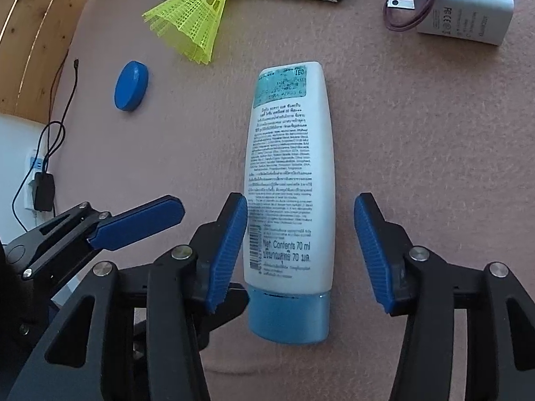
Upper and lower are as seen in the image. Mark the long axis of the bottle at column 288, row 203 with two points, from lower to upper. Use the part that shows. column 290, row 344 and column 288, row 61
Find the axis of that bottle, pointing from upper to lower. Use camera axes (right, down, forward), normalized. x=-0.01, y=1.00, z=-0.02
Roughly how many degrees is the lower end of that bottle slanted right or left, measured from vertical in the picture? 0 degrees
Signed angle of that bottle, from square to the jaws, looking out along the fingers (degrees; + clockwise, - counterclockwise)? -1
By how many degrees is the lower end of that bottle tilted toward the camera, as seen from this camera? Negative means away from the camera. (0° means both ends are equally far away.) 0
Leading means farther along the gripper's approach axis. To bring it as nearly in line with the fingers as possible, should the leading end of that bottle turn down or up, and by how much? turn it 59 degrees down
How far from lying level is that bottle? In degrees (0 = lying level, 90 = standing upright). 3 degrees
